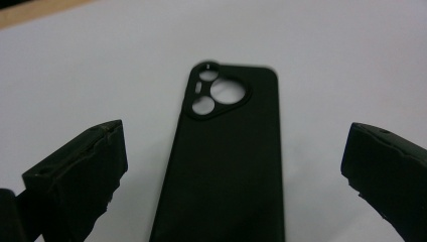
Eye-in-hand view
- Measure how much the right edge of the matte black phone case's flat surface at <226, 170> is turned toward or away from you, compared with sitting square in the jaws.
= 2° toward.
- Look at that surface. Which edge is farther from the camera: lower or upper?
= Upper.
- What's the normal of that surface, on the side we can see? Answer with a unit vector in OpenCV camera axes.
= (-0.03, -0.53, -0.85)
